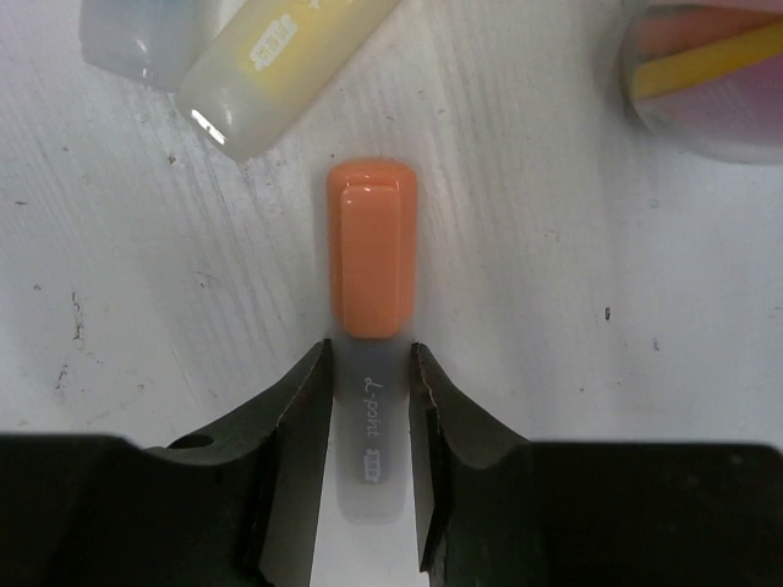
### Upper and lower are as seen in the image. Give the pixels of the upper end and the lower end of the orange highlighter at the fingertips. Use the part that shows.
[372, 160] and [372, 522]

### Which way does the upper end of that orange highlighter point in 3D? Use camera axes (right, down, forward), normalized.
[0.02, -0.91, -0.40]

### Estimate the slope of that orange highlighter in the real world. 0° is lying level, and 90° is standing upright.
2 degrees

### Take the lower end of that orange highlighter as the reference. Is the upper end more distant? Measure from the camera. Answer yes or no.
no

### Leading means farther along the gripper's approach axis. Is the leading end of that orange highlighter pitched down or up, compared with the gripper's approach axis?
up

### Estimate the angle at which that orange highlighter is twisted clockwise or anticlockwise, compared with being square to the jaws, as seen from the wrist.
clockwise by 1 degree

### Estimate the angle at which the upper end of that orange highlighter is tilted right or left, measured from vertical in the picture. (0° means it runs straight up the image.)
0 degrees

